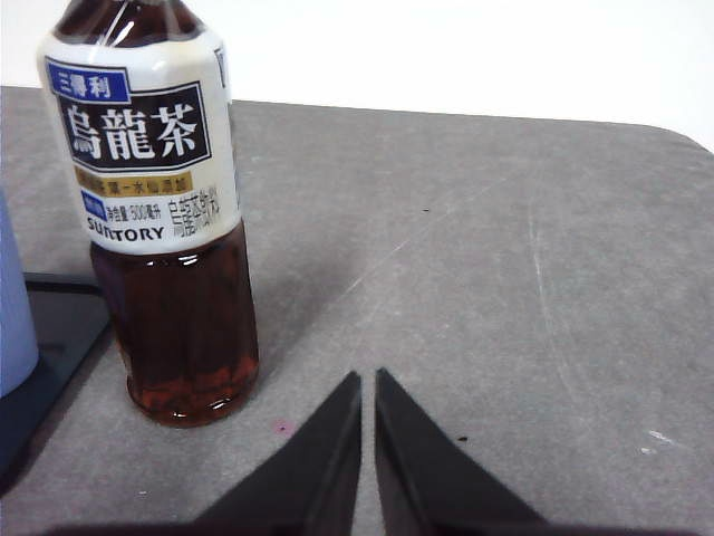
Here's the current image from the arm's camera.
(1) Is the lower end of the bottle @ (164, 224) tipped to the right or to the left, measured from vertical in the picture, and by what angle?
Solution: to the right by 11 degrees
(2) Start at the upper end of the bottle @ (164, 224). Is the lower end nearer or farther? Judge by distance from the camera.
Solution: farther
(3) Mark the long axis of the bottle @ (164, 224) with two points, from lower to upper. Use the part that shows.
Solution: (201, 423) and (121, 0)
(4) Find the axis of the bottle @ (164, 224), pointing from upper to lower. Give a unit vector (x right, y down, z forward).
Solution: x=-0.05, y=0.83, z=0.56
